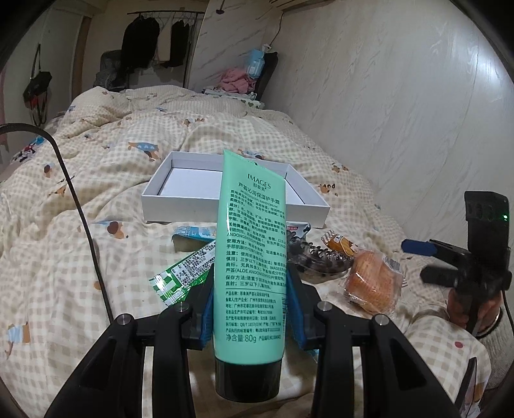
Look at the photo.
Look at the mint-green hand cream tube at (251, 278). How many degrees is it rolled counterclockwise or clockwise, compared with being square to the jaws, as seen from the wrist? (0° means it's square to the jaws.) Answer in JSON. {"direction": "CW", "degrees": 3}
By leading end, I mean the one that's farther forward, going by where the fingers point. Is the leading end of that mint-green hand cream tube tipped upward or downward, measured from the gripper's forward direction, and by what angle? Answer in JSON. {"direction": "up", "degrees": 46}
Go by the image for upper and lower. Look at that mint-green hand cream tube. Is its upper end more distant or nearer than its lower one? More distant
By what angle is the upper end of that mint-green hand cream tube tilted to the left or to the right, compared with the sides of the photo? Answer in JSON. {"direction": "right", "degrees": 2}
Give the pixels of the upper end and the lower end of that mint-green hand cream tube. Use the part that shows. (255, 150) and (247, 402)
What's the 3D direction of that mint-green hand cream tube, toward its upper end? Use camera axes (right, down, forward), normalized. (0.02, -0.85, 0.52)
